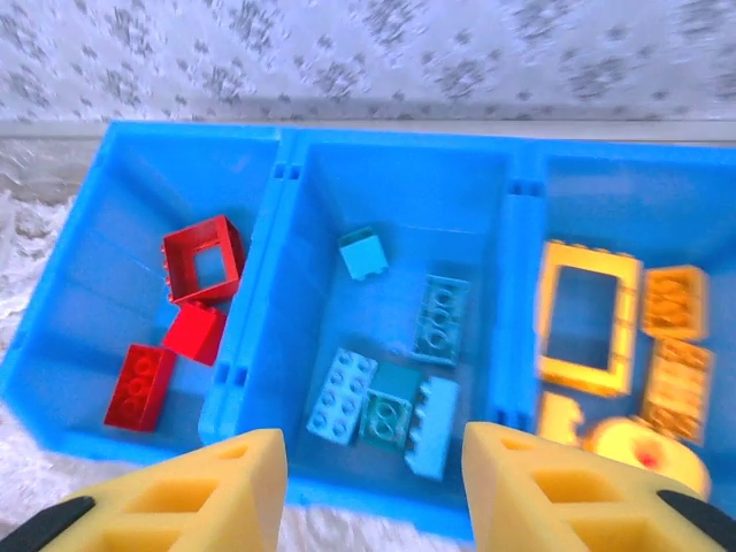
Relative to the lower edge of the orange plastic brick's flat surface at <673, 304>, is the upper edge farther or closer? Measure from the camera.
Farther

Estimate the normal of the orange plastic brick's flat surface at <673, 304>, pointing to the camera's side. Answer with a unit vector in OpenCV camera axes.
(-0.56, -0.33, -0.76)

